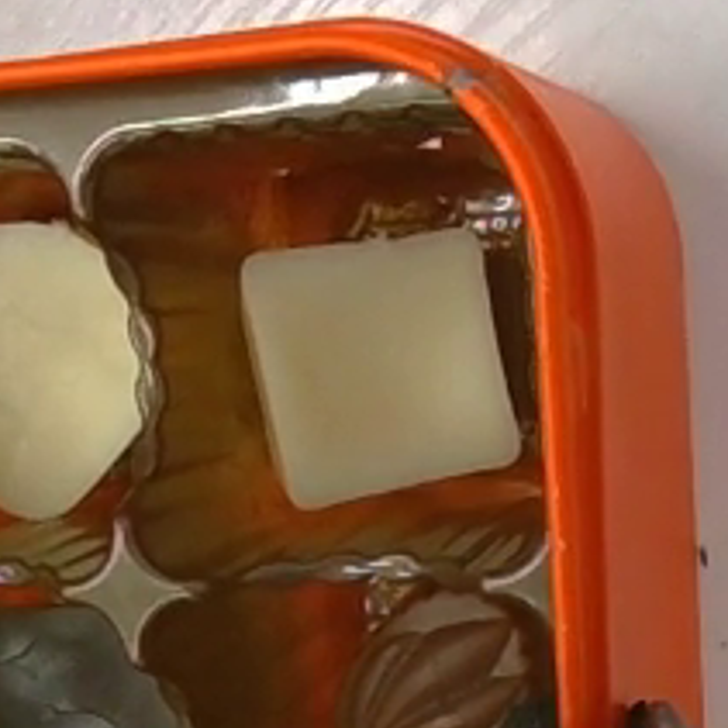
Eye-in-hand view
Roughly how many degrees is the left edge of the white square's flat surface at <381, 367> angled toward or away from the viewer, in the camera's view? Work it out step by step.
Normal (right, down, forward): (-0.01, 0.00, -1.00)
Result: 0°
